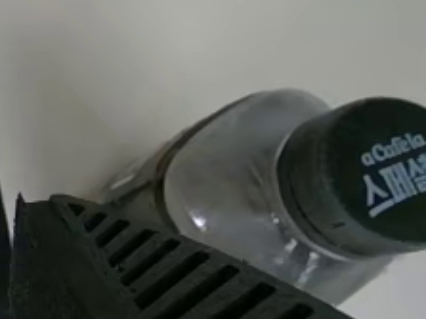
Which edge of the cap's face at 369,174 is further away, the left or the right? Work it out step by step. Normal (right, down, forward): (0.47, -0.23, -0.85)
Result: The right edge.
